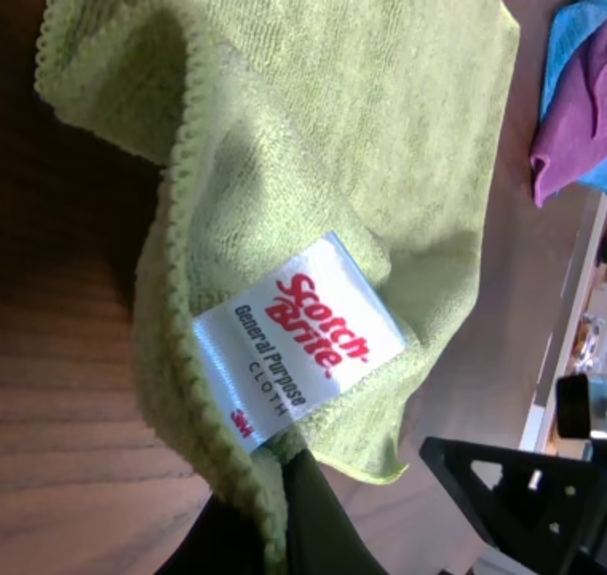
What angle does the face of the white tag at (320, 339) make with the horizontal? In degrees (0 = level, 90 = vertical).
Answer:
40°
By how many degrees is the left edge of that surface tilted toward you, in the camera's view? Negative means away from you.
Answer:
31
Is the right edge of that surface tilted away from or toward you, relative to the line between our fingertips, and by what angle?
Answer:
25° away
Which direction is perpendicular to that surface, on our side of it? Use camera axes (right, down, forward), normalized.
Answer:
x=0.48, y=-0.29, z=-0.83
